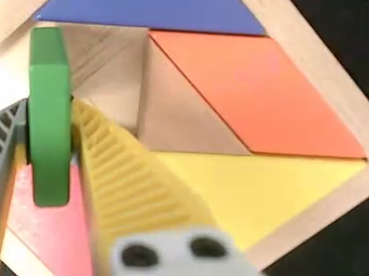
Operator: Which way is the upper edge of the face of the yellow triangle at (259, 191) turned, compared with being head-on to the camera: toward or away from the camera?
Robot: toward the camera
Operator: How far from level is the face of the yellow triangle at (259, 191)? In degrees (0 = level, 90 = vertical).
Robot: 1°
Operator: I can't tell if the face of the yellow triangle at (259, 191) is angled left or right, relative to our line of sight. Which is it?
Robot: right
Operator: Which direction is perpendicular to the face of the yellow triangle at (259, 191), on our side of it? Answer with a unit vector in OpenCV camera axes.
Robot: (0.22, 0.44, -0.87)
